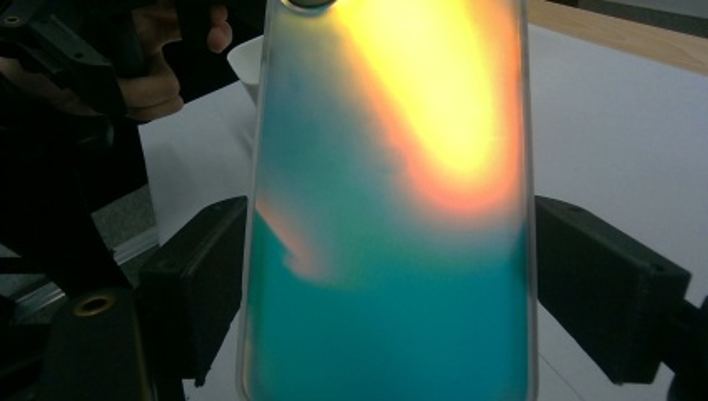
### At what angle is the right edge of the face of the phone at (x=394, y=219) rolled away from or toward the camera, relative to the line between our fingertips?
toward by 2 deg

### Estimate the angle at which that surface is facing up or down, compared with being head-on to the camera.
up by 6 deg

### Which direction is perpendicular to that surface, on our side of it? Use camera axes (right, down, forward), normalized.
x=-0.03, y=-0.16, z=-0.99

